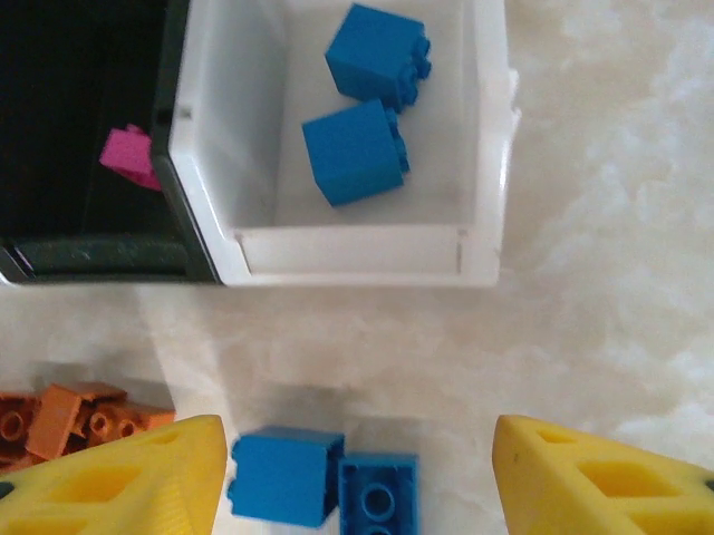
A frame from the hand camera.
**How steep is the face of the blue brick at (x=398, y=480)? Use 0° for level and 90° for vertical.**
5 degrees

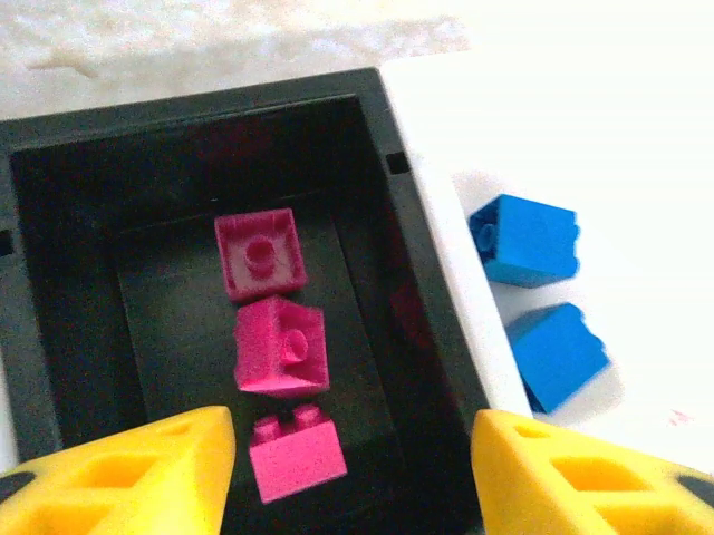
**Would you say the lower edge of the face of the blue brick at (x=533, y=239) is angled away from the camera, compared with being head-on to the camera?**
no

